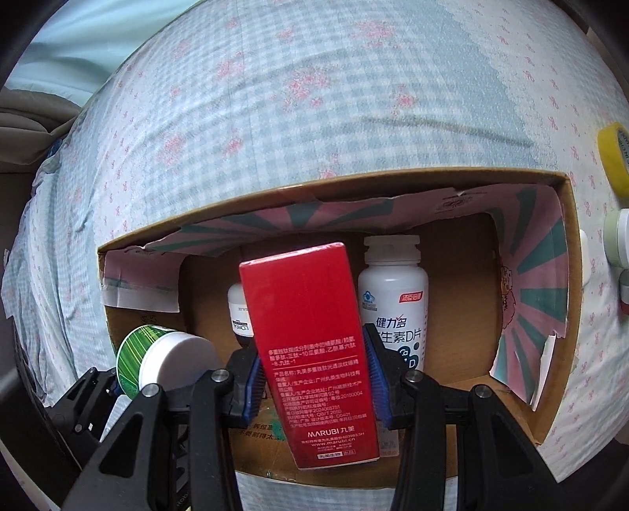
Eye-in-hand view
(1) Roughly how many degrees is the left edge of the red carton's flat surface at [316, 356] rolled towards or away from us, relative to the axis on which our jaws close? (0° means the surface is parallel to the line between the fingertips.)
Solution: 3 degrees away
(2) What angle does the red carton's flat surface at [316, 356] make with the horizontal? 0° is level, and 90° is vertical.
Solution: 13 degrees
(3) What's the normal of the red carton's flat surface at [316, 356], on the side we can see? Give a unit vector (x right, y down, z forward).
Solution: [-0.04, -0.06, -1.00]
